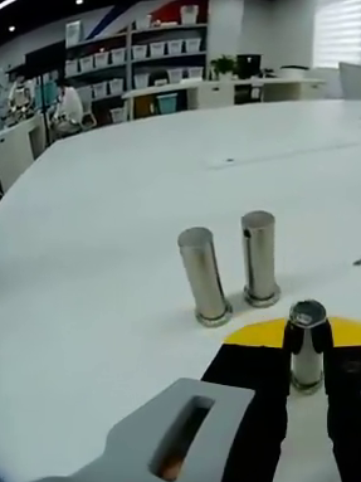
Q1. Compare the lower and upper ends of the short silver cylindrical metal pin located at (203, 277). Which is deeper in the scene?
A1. lower

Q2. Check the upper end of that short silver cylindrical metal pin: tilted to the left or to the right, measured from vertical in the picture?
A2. left

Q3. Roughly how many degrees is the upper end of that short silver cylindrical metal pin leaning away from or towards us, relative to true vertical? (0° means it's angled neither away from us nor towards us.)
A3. 2 degrees away

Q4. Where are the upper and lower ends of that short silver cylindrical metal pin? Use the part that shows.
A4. (192, 228) and (218, 325)

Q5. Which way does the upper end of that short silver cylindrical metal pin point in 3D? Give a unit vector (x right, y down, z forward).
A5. (-0.20, -0.81, -0.54)

